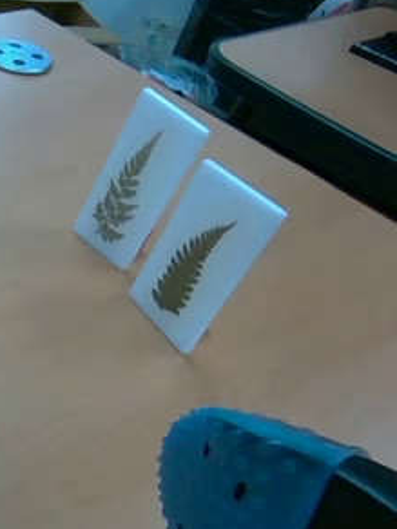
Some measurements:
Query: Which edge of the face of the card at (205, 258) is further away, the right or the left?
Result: left
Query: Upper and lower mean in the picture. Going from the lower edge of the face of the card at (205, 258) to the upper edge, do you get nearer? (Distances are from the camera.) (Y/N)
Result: Y
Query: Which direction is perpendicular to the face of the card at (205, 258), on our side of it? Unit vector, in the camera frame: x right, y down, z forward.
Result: x=-0.65, y=0.15, z=-0.75
